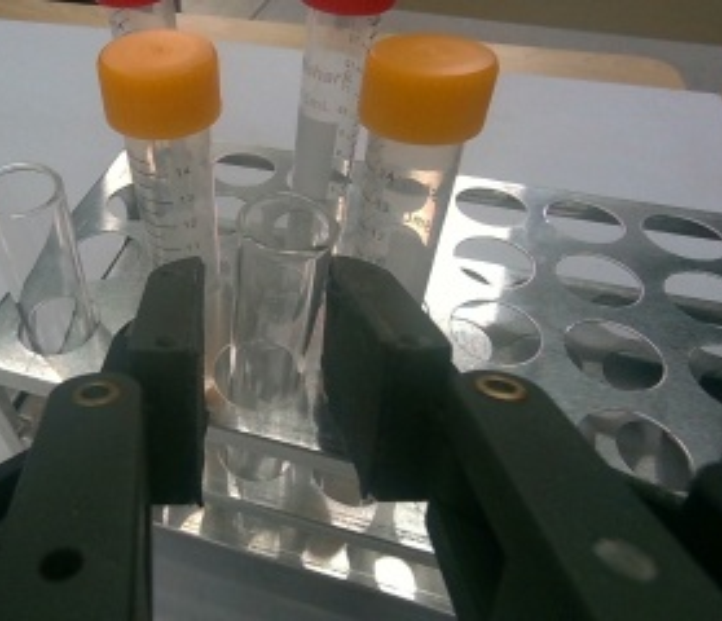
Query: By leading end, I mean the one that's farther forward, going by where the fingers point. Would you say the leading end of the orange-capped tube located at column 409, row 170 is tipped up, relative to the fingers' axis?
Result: no
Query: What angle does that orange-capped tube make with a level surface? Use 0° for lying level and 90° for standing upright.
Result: 89°
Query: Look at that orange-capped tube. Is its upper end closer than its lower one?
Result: yes
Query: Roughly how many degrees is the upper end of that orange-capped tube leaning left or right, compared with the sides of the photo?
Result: 13° right
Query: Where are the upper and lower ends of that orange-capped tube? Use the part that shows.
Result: column 441, row 34 and column 380, row 291
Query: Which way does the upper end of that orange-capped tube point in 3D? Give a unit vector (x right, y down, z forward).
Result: [0.14, -0.67, -0.73]
